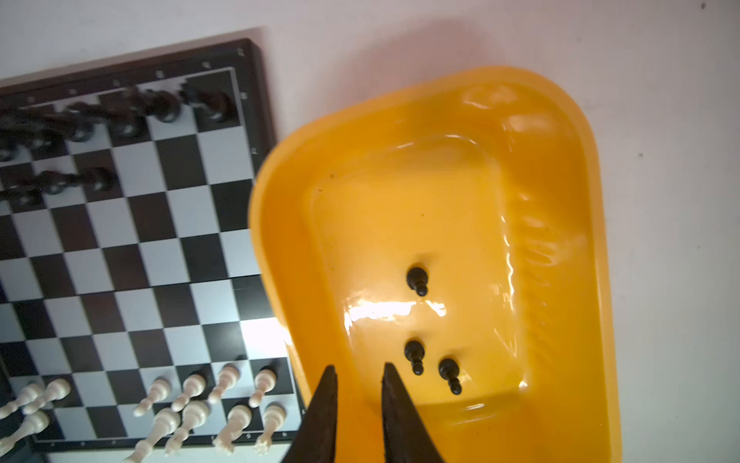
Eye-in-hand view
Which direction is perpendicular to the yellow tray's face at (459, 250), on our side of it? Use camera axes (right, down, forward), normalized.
x=-0.01, y=0.21, z=-0.98
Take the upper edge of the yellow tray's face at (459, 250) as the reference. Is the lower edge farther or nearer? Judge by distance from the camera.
Farther
